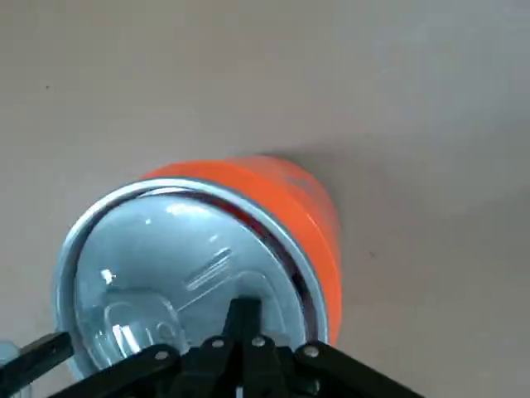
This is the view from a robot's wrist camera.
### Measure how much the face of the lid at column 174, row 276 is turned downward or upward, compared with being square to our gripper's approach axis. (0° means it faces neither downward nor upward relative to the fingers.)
Up by 1 degree

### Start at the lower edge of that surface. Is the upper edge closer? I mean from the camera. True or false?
True

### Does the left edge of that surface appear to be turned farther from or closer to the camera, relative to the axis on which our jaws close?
Farther

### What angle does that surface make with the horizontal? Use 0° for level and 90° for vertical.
2 degrees

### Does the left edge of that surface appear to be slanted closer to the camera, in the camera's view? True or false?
False

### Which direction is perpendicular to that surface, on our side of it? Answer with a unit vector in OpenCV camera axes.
x=-0.21, y=0.10, z=-0.97

